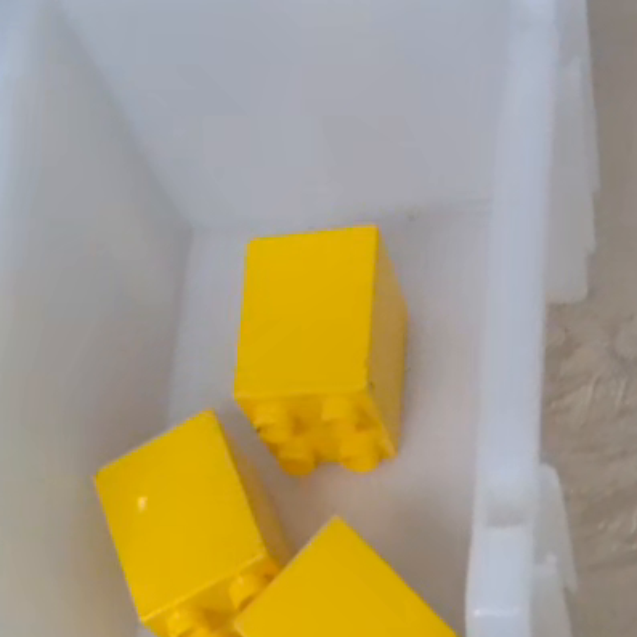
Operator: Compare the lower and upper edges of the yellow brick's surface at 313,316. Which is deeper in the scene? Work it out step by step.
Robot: Normal (right, down, forward): [-0.29, -0.52, -0.80]
Result: Upper
